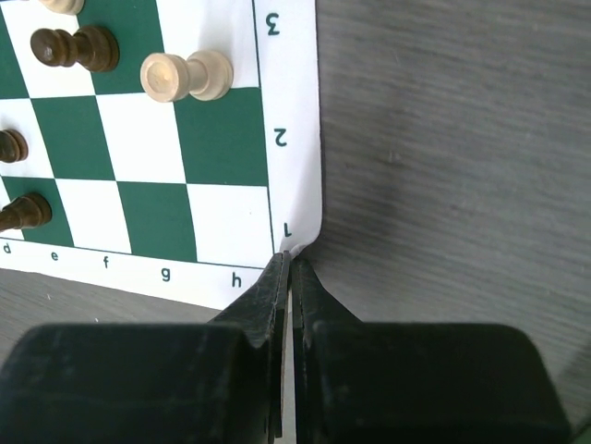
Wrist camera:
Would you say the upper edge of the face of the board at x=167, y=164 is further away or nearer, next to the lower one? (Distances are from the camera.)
Nearer
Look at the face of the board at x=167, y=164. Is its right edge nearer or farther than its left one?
Nearer
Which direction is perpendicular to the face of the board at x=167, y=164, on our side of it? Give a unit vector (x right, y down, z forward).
(-0.29, 0.36, -0.89)
